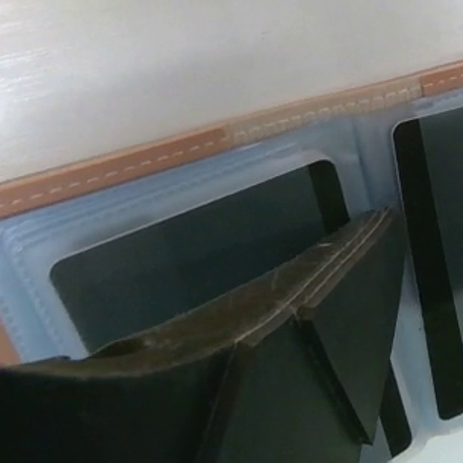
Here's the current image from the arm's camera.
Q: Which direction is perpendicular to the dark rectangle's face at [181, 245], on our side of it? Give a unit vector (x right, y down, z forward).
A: [0.15, 0.42, -0.90]
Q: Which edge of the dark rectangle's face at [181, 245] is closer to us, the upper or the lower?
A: Upper
